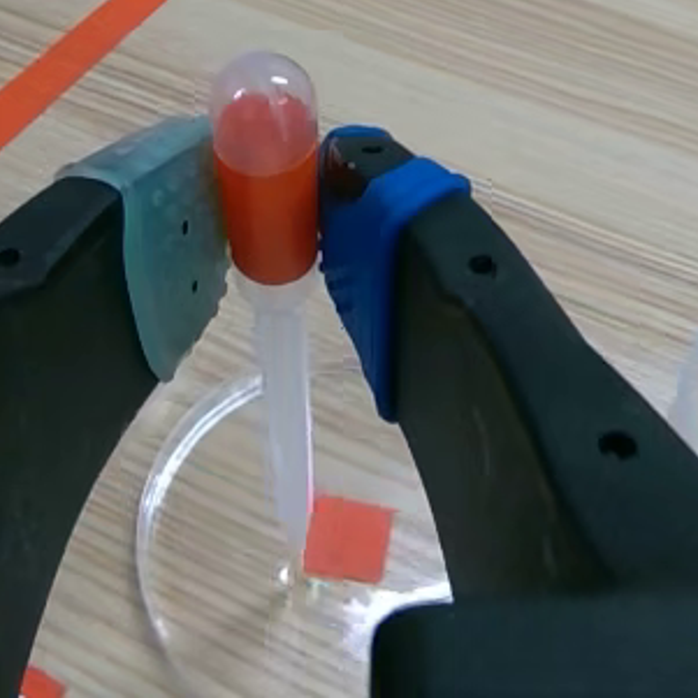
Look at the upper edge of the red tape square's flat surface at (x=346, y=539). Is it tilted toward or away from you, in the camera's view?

away

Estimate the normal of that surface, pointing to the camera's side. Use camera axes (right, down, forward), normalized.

(0.10, -0.54, -0.83)

